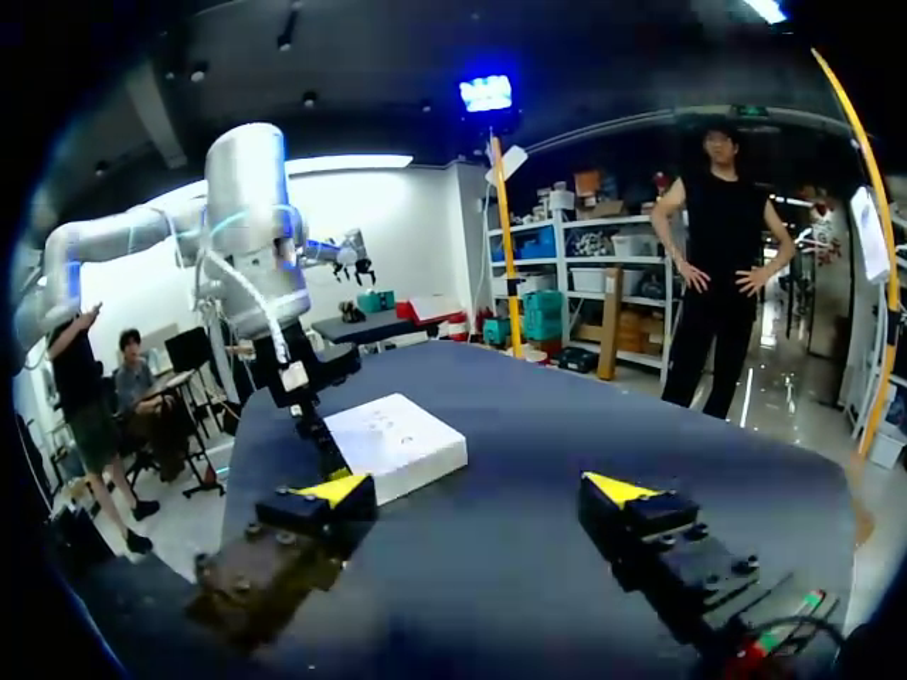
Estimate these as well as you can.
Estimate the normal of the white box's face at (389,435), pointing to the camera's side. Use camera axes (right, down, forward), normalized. x=-0.12, y=-0.96, z=-0.25
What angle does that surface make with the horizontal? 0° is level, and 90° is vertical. 2°
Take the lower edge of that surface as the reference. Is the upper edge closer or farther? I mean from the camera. farther
